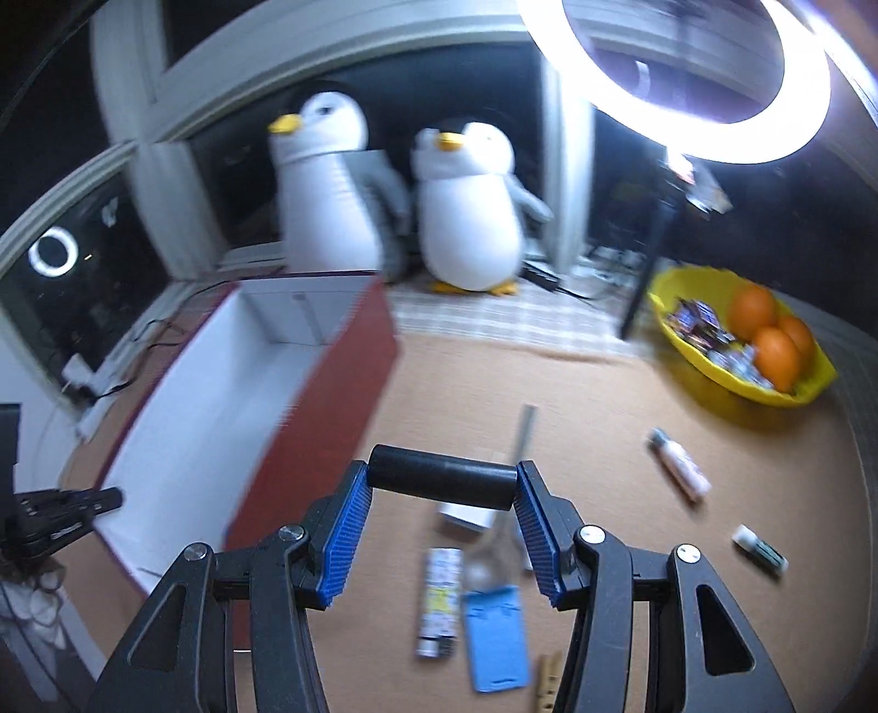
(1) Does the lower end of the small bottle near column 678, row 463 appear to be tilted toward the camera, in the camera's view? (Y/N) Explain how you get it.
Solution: Ends: lower column 704, row 496; upper column 651, row 431
Axis, upper to lower (right, down, forward): (0.35, 0.58, -0.74)
Result: Y
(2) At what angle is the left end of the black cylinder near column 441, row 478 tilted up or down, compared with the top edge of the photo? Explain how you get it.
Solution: Ends: left column 368, row 462; right column 515, row 490
Result: up by 11°
